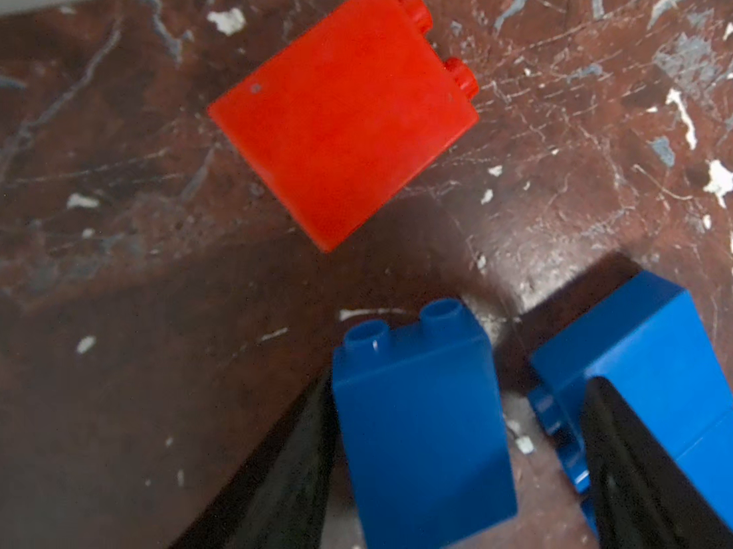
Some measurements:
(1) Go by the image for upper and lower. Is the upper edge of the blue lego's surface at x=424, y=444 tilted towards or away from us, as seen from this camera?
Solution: towards
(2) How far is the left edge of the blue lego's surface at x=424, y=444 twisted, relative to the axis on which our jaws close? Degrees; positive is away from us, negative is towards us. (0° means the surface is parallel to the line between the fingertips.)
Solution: -9
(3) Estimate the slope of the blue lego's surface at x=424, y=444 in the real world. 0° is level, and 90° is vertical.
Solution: 5°
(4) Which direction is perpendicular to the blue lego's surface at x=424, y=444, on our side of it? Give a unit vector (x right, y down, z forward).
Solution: [-0.03, 0.27, -0.96]
